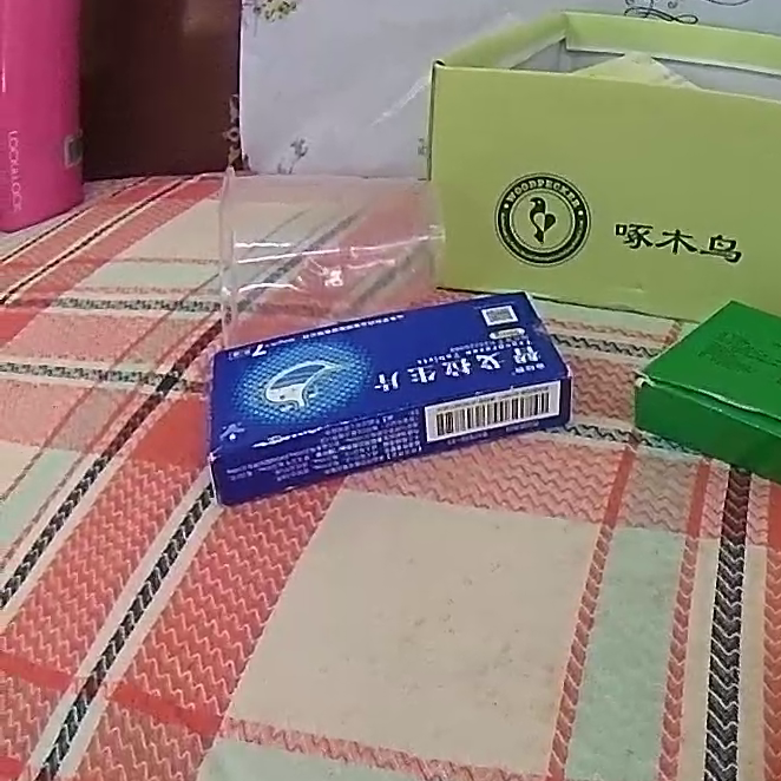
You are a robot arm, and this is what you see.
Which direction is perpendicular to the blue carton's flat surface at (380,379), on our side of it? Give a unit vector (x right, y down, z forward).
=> x=-0.10, y=-0.83, z=-0.55
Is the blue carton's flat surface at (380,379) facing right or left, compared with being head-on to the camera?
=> Left
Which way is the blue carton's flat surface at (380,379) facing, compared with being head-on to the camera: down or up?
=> Up
